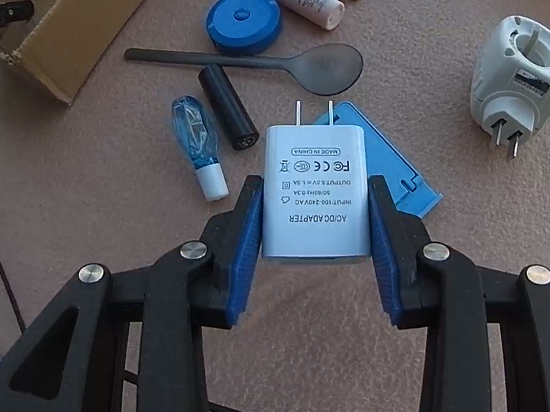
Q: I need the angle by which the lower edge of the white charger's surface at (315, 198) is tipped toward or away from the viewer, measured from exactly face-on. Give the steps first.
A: Normal (right, down, forward): (-0.10, -0.11, -0.99)
Result: 7° toward the viewer.
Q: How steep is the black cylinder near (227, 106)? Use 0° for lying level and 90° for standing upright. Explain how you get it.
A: Ends: upper (207, 65); lower (248, 148)
Axis, lower to upper (right, down, forward): (-0.47, -0.87, 0.16)
Up: (-0.13, -0.17, -0.98)
Result: 3°.
